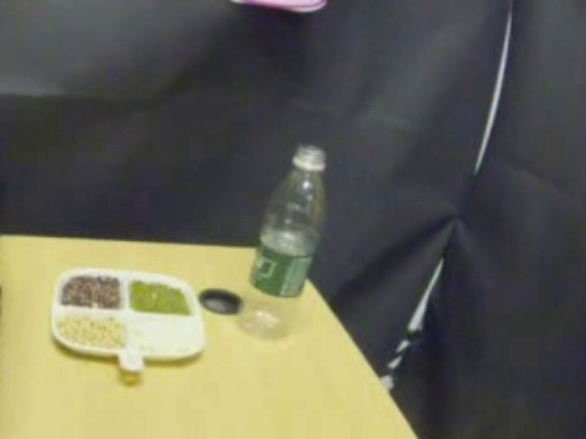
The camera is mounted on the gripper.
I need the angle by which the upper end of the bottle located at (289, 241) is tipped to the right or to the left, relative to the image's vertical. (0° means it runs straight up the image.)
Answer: 15° to the right
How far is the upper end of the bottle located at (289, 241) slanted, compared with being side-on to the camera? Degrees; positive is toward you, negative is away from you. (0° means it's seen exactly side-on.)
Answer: 17
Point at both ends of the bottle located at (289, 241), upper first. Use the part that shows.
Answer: (312, 145) and (260, 336)
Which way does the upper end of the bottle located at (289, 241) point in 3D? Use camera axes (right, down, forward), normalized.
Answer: x=0.23, y=-0.94, z=-0.24
